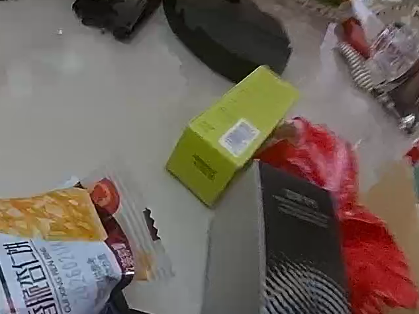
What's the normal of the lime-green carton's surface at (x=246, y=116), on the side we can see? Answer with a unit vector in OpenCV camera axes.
[0.42, -0.66, -0.63]
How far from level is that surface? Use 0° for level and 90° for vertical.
1 degree
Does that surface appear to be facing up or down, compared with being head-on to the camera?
up
